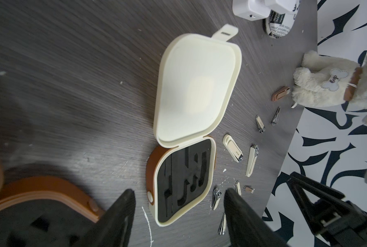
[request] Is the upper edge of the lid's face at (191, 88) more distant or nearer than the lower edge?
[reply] nearer
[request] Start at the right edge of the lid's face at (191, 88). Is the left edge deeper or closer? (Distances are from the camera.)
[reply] closer
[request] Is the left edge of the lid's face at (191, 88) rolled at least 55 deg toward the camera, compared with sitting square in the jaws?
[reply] nope
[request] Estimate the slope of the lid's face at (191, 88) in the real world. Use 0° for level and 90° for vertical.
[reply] 11 deg
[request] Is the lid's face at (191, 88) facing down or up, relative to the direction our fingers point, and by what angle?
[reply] down by 5 deg
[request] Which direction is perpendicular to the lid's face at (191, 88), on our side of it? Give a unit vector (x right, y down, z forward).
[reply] (0.59, 0.46, -0.67)
